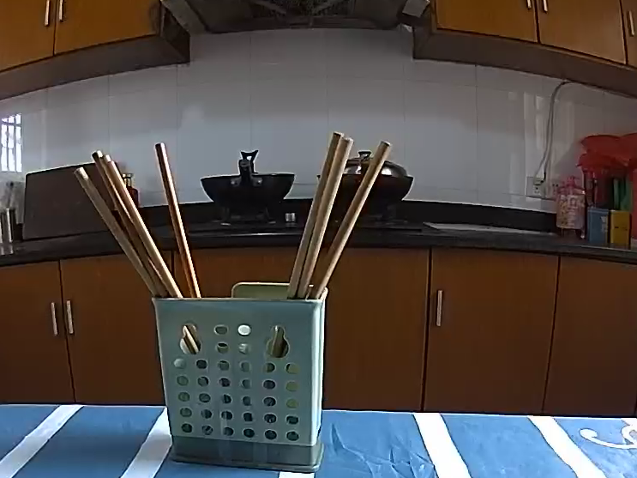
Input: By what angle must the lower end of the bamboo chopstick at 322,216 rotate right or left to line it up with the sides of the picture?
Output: turn it right by 15 deg
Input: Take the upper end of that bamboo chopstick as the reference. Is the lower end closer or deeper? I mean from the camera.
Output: deeper
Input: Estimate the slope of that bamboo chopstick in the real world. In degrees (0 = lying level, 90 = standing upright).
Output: 66 deg
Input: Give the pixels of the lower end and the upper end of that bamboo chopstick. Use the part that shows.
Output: 300,298 and 345,135
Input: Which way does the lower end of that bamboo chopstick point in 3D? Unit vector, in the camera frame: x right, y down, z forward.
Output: x=-0.24, y=0.89, z=0.39
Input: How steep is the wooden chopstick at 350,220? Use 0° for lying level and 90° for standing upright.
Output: 66 deg
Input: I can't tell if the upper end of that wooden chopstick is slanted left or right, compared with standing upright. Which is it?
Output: right
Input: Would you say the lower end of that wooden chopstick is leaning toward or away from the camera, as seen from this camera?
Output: away from the camera
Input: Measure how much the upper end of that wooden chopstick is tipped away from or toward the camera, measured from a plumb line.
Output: toward the camera by 8 deg
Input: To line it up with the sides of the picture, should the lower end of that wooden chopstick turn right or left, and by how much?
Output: turn it right by 24 deg
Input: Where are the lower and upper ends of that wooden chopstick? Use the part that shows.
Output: 314,299 and 386,141
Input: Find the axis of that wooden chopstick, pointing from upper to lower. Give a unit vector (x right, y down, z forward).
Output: x=-0.39, y=0.90, z=0.20
